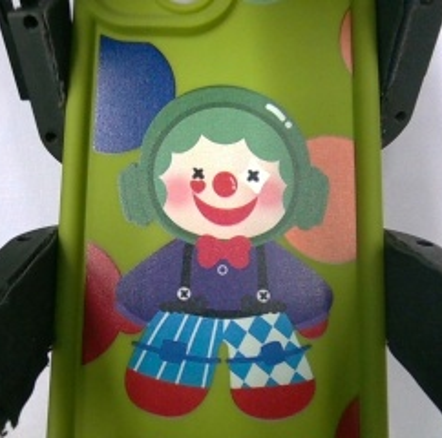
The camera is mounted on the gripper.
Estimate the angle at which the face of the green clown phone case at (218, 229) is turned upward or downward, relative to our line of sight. Upward by 7°
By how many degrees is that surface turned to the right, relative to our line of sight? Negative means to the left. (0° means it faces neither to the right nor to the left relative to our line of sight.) 6
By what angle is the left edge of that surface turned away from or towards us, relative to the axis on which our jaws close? 0°
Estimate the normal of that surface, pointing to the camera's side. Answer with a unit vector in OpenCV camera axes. [0.12, -0.15, -0.98]
